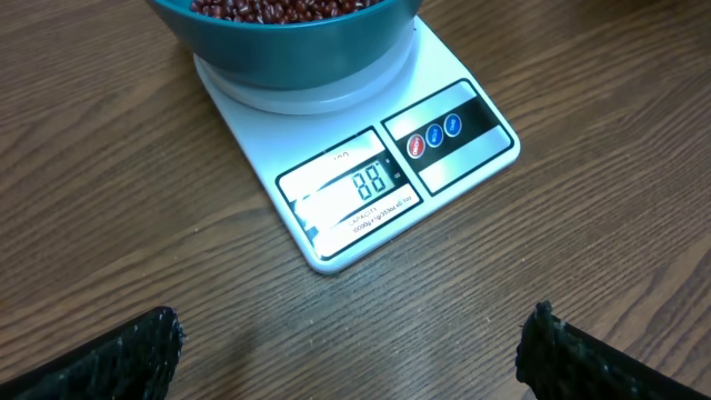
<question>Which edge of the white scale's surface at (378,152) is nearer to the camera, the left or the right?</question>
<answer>the left edge</answer>
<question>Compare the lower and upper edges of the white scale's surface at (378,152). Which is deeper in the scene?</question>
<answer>the upper edge</answer>
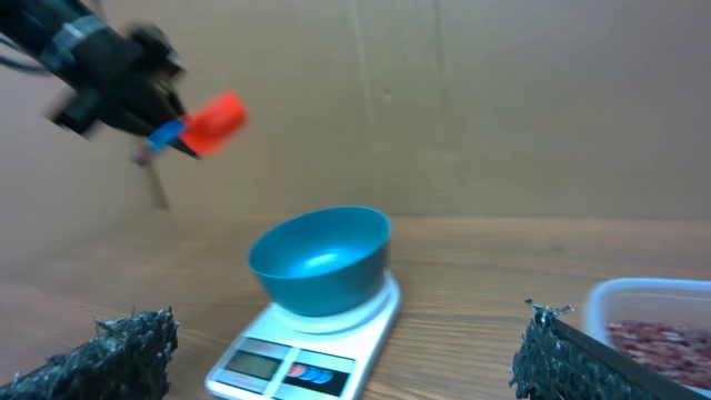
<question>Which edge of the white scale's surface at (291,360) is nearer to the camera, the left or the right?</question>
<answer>the right edge</answer>
